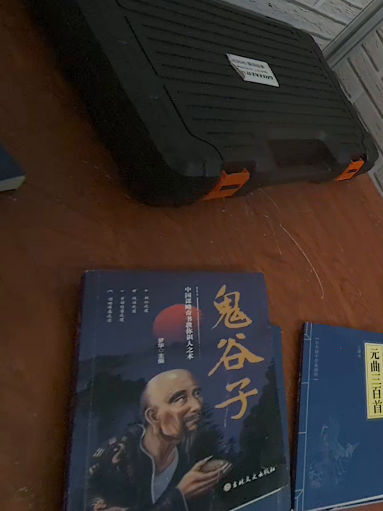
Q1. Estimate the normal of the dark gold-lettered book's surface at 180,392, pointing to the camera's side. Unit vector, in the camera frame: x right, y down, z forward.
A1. (0.38, -0.44, -0.81)

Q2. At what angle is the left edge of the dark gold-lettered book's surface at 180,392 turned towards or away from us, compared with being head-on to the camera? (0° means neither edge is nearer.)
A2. Towards us by 22 degrees.

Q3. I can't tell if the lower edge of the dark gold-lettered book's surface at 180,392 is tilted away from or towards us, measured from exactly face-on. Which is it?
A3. Towards us.

